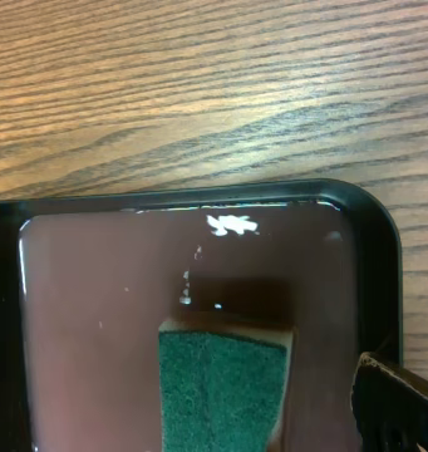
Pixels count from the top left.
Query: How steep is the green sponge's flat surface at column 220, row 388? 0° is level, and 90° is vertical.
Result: 3 degrees.
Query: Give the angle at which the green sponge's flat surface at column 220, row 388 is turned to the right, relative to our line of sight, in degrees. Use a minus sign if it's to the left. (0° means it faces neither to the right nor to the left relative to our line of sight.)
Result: -10
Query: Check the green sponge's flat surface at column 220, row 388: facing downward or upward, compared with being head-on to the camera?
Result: Down.
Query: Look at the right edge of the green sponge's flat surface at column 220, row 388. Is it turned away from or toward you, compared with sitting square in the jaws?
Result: Toward.
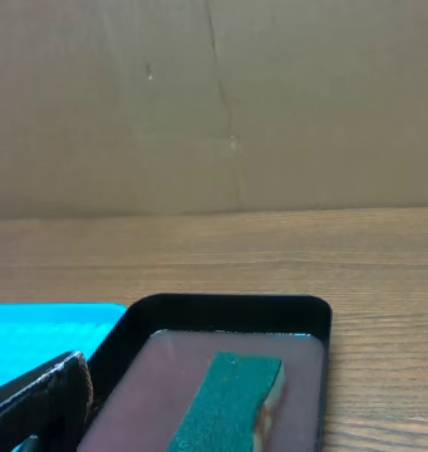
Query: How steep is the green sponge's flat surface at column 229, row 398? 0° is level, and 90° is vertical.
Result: 0 degrees.
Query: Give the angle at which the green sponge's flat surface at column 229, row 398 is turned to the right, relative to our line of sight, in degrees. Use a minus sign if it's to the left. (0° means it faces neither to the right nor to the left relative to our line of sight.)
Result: -13
